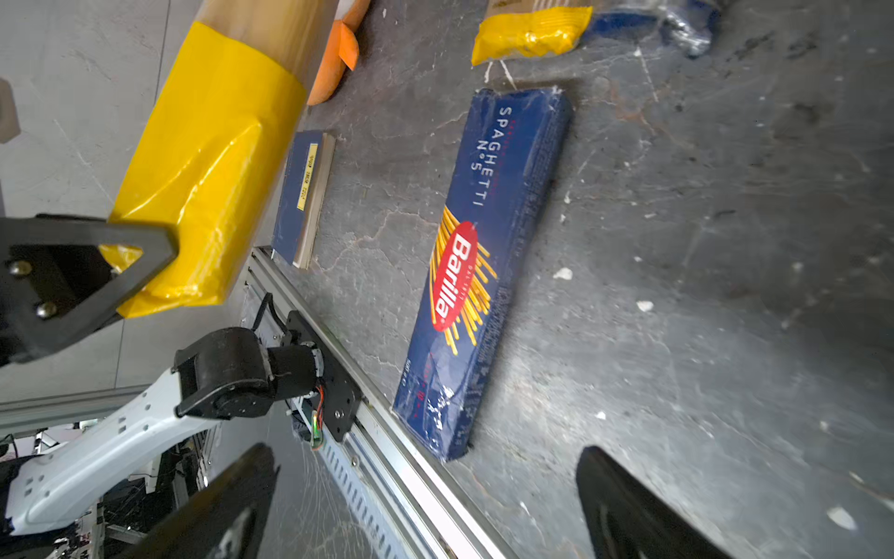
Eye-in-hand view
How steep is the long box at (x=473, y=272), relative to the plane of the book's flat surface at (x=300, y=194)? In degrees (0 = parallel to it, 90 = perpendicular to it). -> 0°
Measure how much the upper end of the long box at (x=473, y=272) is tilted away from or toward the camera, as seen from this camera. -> 6° toward
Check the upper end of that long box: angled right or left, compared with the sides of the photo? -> right
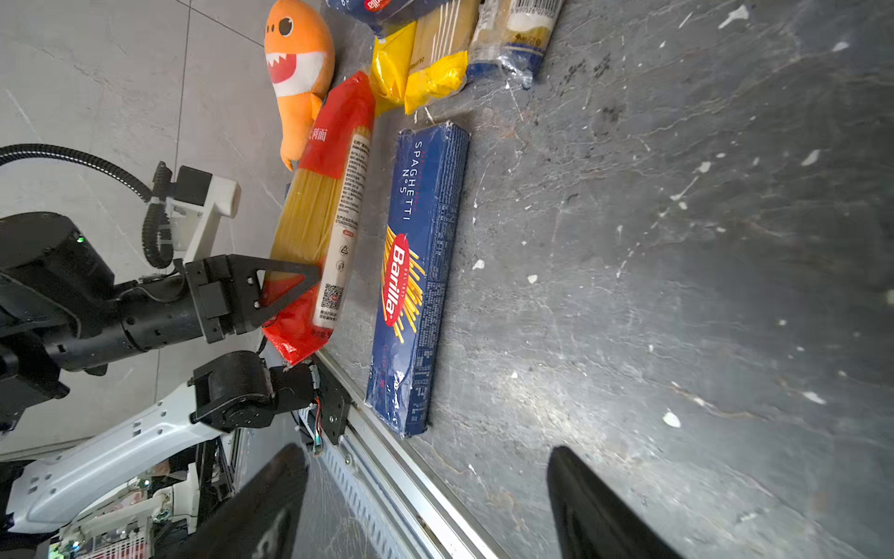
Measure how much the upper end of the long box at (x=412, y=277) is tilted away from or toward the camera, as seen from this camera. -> 4° toward
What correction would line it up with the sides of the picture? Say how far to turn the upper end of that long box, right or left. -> turn it 7° left
